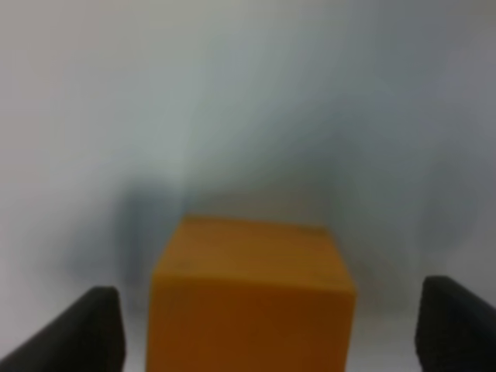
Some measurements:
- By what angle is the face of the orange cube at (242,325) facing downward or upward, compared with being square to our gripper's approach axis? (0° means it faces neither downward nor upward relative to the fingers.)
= 12° up
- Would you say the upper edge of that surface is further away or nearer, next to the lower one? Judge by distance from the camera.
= nearer
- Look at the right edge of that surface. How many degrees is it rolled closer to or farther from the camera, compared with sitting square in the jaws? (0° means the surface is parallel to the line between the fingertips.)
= 2° closer
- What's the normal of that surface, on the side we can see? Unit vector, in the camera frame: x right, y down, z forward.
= (0.00, 0.18, -0.98)
